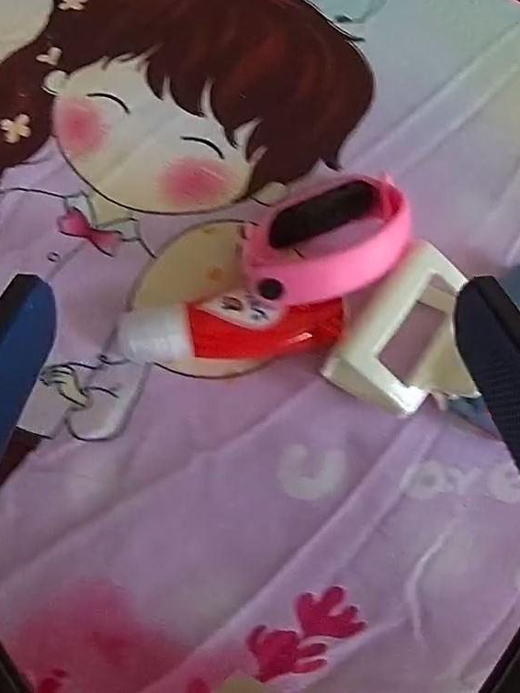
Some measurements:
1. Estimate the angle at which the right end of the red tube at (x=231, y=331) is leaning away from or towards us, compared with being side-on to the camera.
towards by 3 deg
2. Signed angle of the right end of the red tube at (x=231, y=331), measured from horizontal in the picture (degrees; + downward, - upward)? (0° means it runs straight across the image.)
-4
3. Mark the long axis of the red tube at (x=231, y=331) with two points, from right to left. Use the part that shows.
(x=345, y=321) and (x=118, y=336)
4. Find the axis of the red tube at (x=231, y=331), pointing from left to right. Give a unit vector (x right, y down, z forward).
(1.00, -0.08, 0.00)
